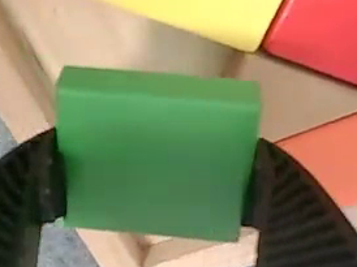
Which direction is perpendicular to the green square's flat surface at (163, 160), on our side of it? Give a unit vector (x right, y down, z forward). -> (-0.05, 0.48, -0.88)
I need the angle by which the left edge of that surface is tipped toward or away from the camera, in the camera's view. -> 5 degrees away from the camera.
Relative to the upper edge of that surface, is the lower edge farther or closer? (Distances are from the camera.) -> Farther.
